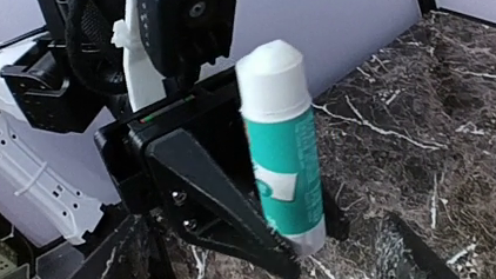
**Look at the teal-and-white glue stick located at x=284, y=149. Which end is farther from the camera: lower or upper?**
Lower

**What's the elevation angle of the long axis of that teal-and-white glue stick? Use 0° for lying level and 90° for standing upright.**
73 deg

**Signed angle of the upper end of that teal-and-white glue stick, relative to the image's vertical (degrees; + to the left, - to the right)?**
9

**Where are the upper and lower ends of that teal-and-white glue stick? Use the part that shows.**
x=267, y=42 and x=301, y=256

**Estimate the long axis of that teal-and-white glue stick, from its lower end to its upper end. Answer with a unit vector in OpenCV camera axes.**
[-0.17, -0.83, -0.53]

